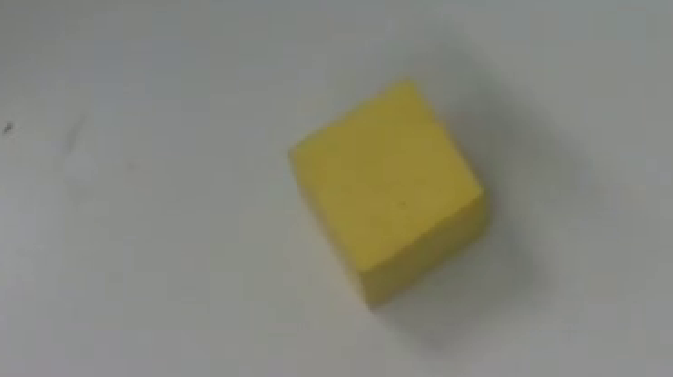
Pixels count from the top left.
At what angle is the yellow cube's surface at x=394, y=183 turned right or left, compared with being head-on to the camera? 3° left
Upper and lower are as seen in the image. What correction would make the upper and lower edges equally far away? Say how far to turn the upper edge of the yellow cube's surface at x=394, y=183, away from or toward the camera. turn it 16° toward the camera
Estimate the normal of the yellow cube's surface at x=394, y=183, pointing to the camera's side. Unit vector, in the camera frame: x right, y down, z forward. [-0.08, -0.28, -0.96]
